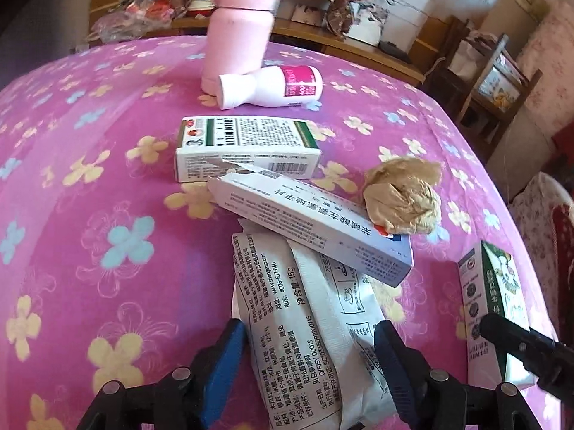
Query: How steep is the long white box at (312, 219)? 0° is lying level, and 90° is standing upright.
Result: 3°
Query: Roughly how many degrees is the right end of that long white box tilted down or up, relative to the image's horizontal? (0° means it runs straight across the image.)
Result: 26° down
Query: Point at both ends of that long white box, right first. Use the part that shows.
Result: (410, 271) and (212, 172)
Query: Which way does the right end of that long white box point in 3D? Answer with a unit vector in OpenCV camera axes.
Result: x=0.88, y=0.43, z=-0.18
